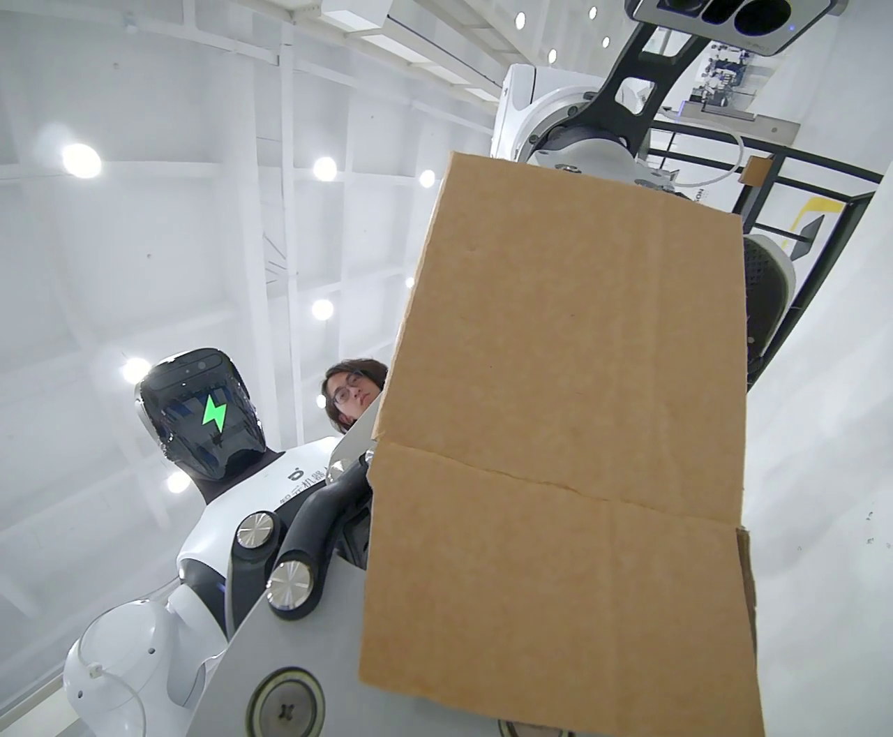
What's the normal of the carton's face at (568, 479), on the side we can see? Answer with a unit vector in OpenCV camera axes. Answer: [-0.01, -0.33, -0.94]
